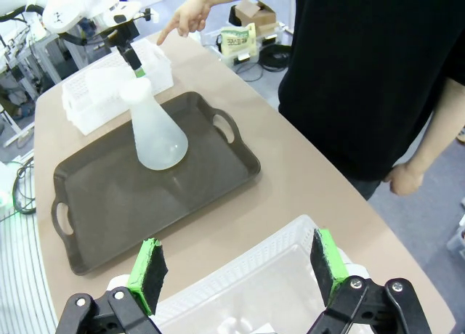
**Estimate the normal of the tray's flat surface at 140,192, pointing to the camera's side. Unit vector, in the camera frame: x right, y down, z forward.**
[-0.10, -0.56, -0.82]

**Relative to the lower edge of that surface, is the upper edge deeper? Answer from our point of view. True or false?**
True.

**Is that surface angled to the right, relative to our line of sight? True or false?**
False.

